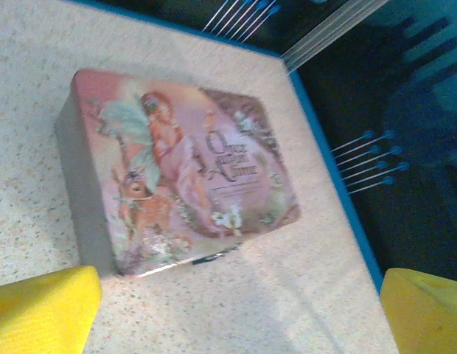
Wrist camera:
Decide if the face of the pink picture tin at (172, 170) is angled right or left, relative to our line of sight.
right
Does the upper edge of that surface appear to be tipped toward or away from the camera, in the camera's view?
away from the camera
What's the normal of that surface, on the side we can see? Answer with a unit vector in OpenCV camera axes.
(0.64, -0.34, -0.69)
